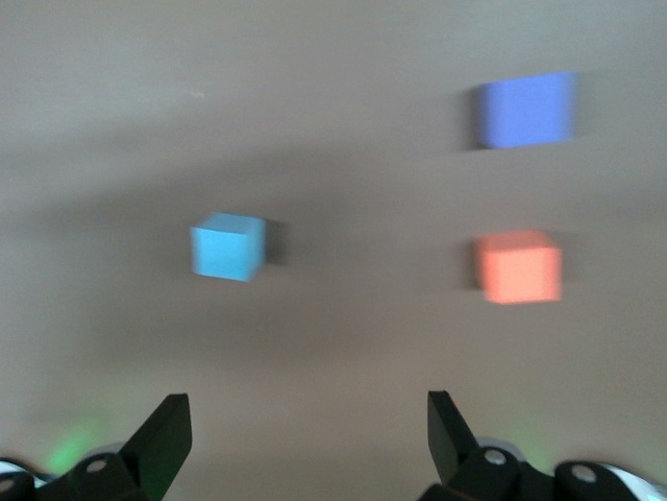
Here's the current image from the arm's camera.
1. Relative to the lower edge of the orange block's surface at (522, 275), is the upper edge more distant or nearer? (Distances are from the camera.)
nearer
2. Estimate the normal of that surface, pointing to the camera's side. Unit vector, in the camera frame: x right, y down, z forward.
(-0.15, 0.34, -0.93)
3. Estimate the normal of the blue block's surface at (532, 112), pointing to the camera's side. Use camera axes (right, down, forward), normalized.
(-0.12, 0.41, -0.91)
